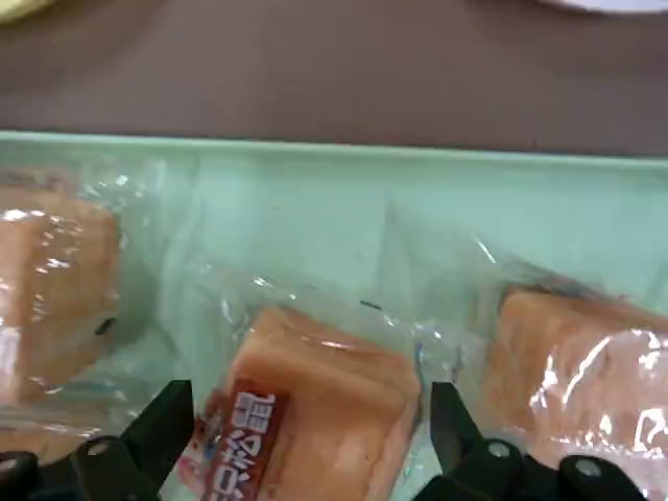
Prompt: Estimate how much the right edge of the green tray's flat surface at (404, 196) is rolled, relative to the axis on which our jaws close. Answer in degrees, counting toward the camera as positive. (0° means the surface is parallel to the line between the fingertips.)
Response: -2

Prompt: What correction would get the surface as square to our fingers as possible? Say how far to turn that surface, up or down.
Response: Turn it up by 2°.

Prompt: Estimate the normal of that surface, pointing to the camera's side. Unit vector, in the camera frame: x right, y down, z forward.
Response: (0.01, 0.14, -0.99)

